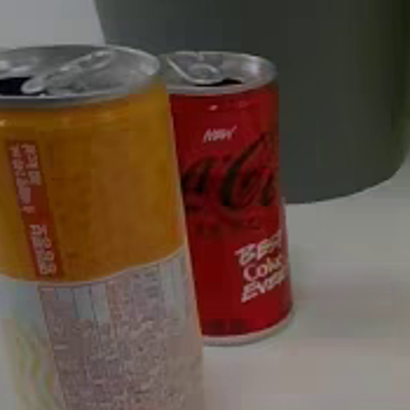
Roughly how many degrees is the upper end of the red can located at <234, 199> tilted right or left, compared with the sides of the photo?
Left by 7°

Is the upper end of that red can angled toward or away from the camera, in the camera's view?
Toward

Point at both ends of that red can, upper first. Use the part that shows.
<215, 51> and <252, 338>

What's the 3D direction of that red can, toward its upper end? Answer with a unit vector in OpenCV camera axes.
[-0.11, -0.92, -0.37]

